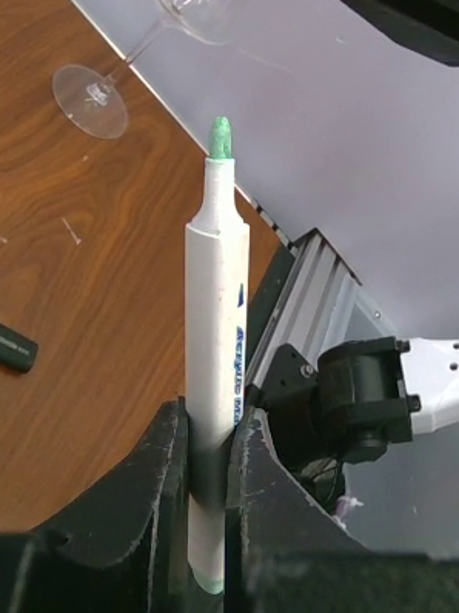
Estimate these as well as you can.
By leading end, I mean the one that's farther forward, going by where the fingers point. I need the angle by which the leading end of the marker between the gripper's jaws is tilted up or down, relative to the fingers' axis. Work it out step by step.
Ends: upper (x=221, y=117); lower (x=206, y=593)
Axis, lower to upper (right, down, forward): [0.04, -0.95, -0.30]
Fingers: [0.01, -0.73, 0.68]
Result: 61 degrees up
